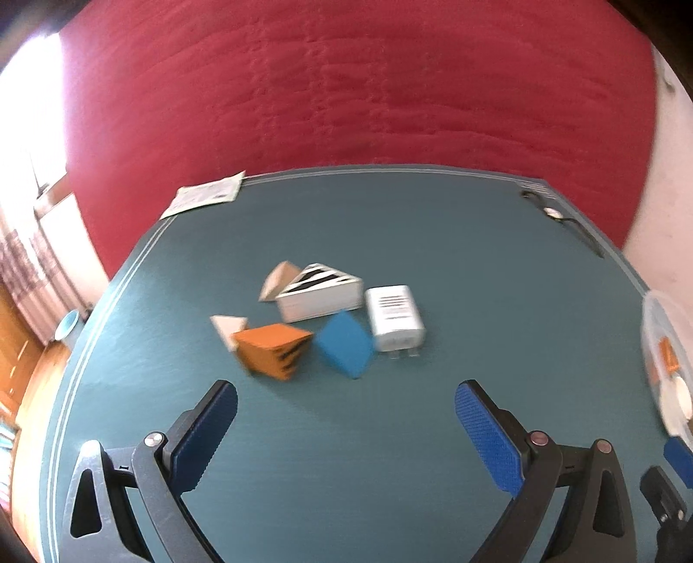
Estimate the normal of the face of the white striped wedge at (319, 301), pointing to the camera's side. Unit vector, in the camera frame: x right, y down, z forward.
(0.26, 0.61, -0.75)

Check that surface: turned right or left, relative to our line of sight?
right

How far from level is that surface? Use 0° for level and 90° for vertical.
87°

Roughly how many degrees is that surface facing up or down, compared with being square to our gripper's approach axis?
29° down

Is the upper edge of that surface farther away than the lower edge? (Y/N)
N

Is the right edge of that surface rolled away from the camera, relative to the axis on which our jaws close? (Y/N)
Y

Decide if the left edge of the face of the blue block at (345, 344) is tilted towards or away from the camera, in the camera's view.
towards

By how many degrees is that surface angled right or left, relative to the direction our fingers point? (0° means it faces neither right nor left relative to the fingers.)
36° right

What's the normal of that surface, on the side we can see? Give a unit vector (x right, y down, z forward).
(0.54, -0.28, -0.79)

